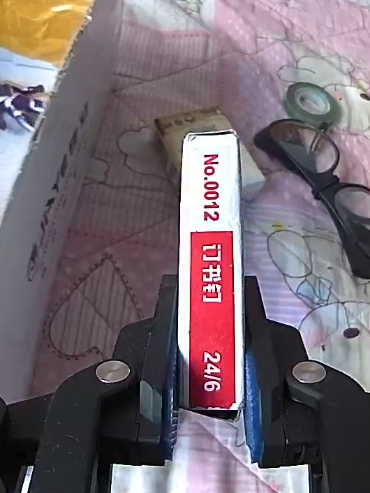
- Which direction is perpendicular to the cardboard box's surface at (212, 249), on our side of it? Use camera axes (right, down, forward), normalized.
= [-0.11, -0.28, -0.95]
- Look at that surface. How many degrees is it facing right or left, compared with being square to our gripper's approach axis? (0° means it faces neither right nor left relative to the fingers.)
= 6 deg left.
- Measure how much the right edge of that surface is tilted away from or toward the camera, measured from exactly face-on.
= 3 deg toward.
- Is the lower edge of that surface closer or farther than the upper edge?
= Closer.
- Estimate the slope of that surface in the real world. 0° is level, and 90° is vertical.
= 17 deg.
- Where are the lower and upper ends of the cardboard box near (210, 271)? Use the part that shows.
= (210, 410) and (211, 130)
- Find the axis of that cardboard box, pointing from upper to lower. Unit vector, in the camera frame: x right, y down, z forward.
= [-0.02, 0.96, -0.27]
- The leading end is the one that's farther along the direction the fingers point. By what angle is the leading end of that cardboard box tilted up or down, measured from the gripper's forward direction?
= 50 deg up.
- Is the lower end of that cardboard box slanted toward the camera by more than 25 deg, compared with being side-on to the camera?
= Nope.
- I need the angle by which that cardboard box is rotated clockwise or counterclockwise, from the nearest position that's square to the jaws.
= 1 deg clockwise.
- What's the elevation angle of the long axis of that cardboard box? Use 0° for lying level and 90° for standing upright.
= 10 deg.
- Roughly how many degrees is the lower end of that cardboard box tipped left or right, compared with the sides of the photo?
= 0 deg.
